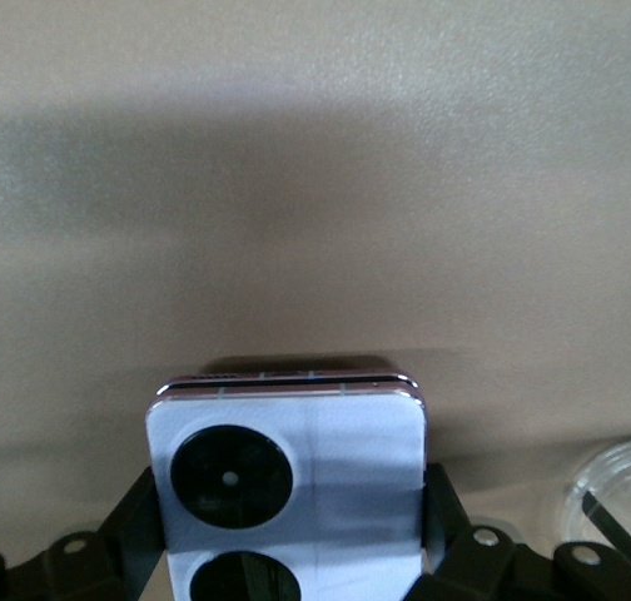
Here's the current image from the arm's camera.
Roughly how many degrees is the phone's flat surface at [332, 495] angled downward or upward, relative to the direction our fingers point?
8° downward.
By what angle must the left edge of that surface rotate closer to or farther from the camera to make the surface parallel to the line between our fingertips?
Turn it 2° farther from the camera.
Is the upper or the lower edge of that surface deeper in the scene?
The lower edge.
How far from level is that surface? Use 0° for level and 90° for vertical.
4°.
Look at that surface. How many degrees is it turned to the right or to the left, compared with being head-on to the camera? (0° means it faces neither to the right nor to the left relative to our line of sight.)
4° to the right.
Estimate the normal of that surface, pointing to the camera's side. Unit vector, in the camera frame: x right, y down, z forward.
(0.03, 0.24, -0.97)
